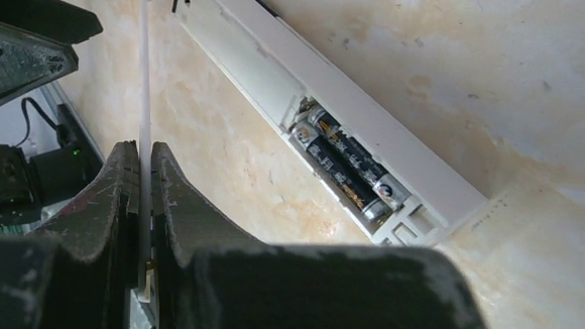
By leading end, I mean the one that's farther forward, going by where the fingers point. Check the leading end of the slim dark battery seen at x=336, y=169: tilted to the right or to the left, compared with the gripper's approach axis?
to the left
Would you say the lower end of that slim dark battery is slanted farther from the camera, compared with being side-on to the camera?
no
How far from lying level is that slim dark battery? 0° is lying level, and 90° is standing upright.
0°
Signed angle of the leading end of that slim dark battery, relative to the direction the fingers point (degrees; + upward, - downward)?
-3
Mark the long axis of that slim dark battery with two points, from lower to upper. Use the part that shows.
x=381, y=217 and x=295, y=125
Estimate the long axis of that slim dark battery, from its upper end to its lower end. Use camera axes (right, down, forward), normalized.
x=0.60, y=0.73, z=-0.34
